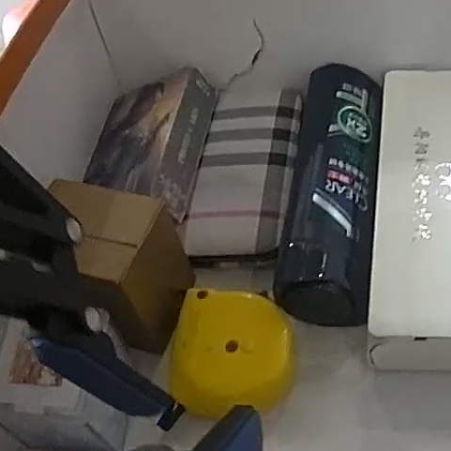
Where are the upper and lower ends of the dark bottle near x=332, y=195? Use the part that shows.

x=344, y=64 and x=320, y=326

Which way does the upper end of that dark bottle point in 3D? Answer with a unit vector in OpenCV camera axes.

x=0.15, y=-0.81, z=0.57

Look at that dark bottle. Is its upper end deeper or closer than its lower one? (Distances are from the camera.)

deeper

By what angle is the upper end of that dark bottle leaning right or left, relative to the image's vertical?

right by 5°

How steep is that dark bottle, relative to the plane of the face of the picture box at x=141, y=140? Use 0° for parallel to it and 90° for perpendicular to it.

1°

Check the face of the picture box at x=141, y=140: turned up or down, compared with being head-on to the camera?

up

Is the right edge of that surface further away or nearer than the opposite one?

nearer

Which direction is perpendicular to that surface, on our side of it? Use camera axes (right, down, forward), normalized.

x=-0.55, y=-0.56, z=-0.62

